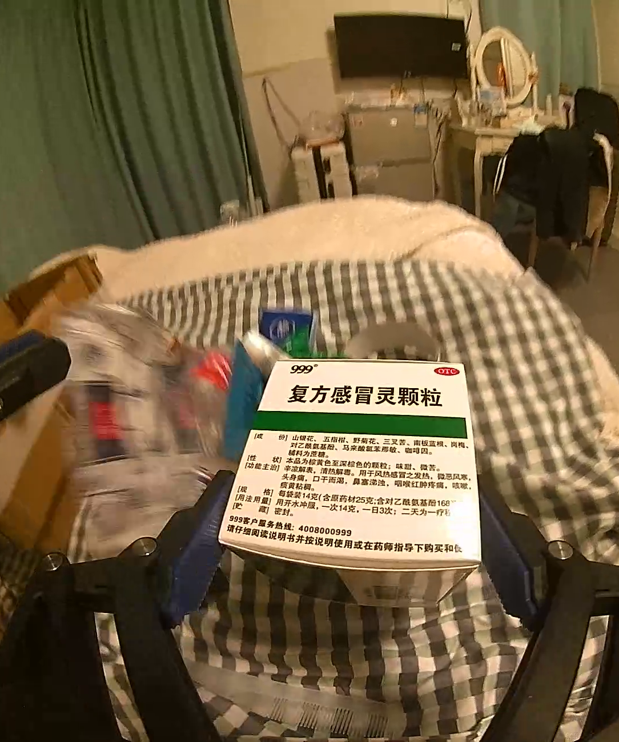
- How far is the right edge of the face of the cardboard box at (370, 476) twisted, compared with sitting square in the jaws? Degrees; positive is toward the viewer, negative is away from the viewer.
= 5
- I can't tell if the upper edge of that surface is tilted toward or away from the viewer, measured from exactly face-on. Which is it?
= away from the viewer
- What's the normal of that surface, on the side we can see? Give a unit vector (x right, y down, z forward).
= [-0.17, -0.71, -0.69]
